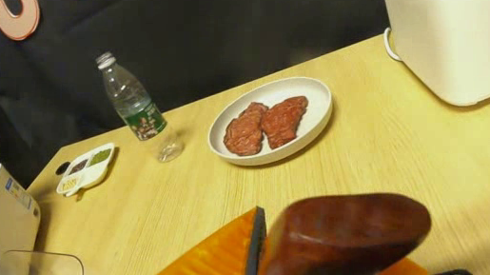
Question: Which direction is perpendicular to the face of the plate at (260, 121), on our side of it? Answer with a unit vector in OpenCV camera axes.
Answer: [-0.47, -0.69, -0.56]

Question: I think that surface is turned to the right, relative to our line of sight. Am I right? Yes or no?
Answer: no

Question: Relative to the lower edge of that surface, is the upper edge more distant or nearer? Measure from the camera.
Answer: more distant

